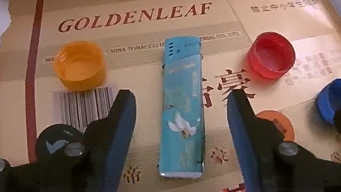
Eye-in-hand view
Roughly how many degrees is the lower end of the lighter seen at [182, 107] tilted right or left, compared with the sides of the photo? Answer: 1° right.
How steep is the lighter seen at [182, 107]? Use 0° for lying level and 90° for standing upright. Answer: 3°.
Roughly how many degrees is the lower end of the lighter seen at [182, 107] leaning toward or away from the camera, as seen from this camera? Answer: 21° toward the camera.
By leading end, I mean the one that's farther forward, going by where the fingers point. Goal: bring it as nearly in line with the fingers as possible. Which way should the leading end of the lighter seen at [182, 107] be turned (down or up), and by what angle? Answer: Turn it 38° down.
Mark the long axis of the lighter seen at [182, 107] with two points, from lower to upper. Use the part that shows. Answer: [183, 178] and [181, 36]
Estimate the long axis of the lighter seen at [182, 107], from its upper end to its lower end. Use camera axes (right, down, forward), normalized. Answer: (-0.01, 0.93, -0.38)
